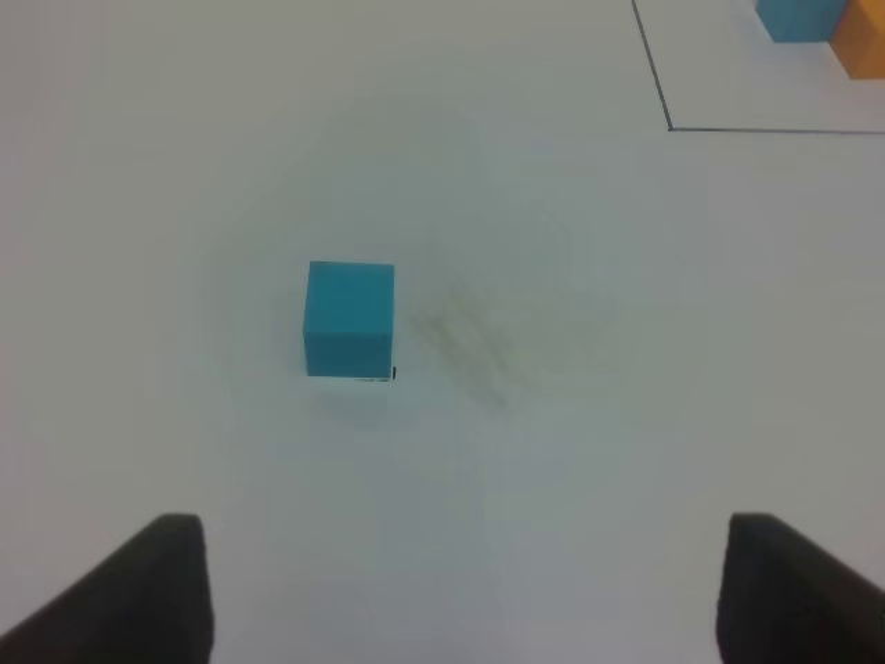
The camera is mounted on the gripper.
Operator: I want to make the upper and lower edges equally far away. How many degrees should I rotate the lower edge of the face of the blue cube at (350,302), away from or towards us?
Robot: Turn it 36° away from us
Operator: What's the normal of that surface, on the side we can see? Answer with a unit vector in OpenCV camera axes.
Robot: x=0.05, y=-0.56, z=-0.83
